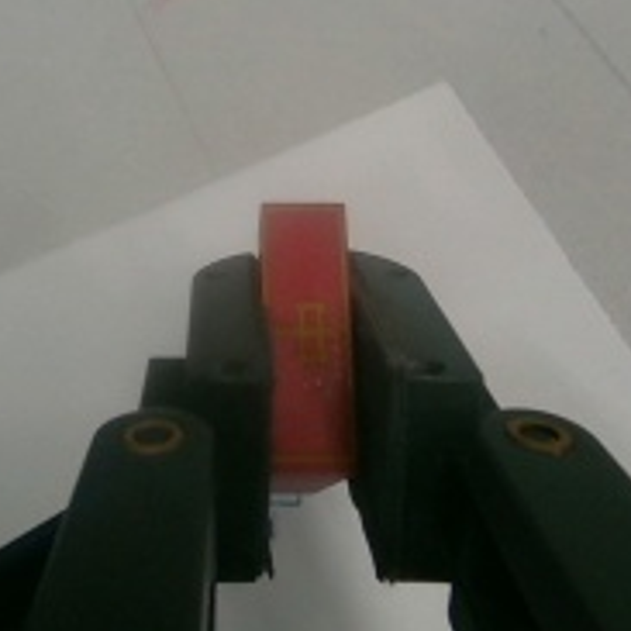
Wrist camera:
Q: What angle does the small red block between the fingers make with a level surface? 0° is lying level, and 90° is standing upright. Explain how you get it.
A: Ends: upper (310, 203); lower (311, 491)
Axis, lower to upper (right, down, forward): [0.00, -0.93, 0.36]
Up: [0.00, -0.34, -0.94]
Result: 1 degree
